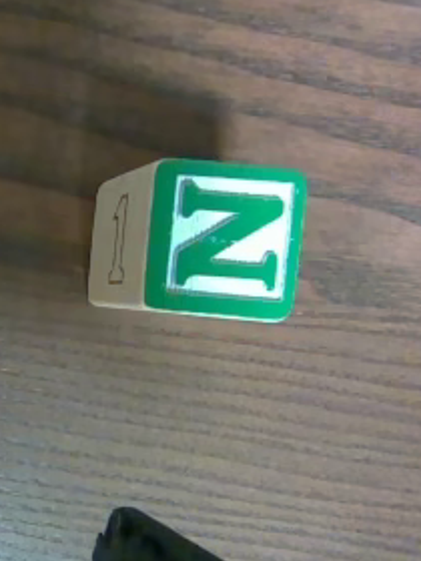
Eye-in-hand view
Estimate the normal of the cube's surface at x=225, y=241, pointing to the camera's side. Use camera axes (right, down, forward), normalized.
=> x=0.45, y=0.00, z=-0.89
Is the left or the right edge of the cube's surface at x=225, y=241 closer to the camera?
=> the left edge
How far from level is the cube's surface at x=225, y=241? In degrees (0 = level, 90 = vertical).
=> 1°
